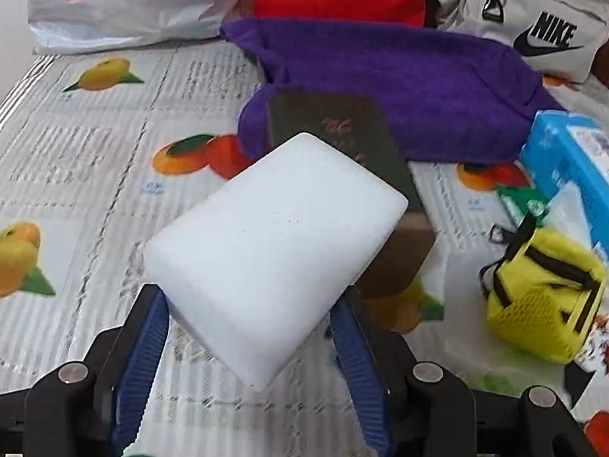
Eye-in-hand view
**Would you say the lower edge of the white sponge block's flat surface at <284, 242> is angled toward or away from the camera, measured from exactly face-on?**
Toward

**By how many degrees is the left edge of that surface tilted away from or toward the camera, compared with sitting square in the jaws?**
Toward by 9 degrees

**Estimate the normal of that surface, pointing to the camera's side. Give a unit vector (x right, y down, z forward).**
x=0.26, y=-0.61, z=-0.75

